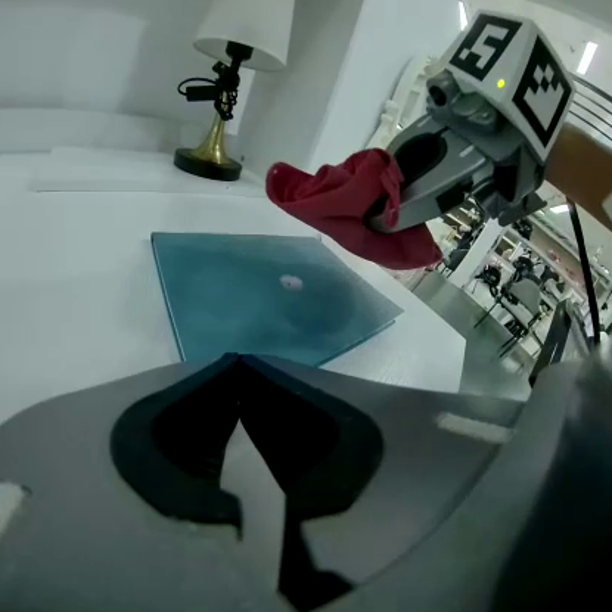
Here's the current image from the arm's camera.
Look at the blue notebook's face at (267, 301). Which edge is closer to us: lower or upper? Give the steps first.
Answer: Normal (right, down, forward): (0.45, -0.68, -0.58)
Result: the lower edge
